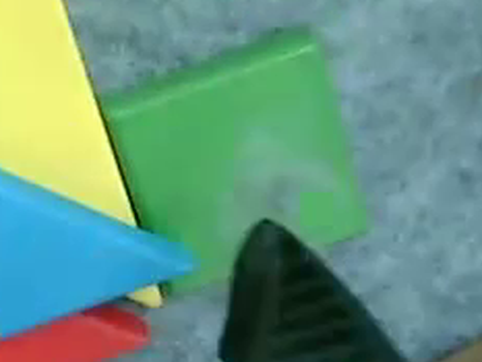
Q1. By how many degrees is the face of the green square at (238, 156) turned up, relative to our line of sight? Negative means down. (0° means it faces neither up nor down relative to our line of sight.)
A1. -19

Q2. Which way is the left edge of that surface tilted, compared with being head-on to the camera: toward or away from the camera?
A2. Toward the camera.

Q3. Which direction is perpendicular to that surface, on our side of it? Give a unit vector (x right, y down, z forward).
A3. x=0.30, y=0.34, z=-0.89

